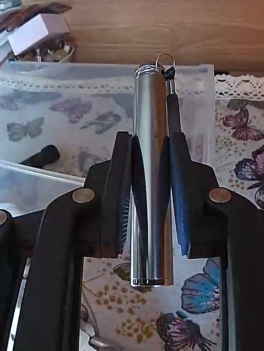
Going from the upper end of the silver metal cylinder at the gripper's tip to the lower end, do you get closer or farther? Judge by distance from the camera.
closer
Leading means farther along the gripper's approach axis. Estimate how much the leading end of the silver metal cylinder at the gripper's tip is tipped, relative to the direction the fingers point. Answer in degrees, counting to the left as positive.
1
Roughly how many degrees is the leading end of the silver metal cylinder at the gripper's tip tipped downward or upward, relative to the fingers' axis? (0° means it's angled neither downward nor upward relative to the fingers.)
up by 37°
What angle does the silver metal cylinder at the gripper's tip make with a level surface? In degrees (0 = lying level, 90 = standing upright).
19°
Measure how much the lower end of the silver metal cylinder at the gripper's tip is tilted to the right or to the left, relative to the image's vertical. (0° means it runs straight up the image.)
right by 1°
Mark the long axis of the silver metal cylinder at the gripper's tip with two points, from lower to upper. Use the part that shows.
[152, 286] and [149, 63]
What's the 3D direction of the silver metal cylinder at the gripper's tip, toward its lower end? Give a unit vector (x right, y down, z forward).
x=-0.02, y=0.95, z=-0.30
